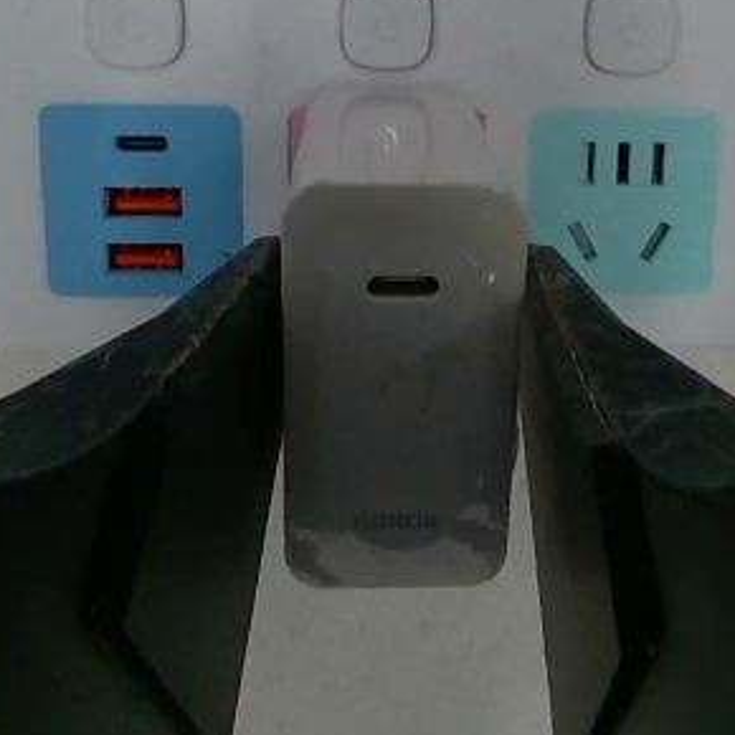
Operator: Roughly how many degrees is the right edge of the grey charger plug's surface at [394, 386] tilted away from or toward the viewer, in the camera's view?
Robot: 0 degrees
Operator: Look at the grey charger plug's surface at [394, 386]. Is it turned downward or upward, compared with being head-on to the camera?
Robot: Down
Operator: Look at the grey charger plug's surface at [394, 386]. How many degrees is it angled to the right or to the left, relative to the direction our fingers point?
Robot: Right by 3 degrees
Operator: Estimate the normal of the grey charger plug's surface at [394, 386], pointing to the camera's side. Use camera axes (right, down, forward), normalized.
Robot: [-0.03, 0.37, -0.93]
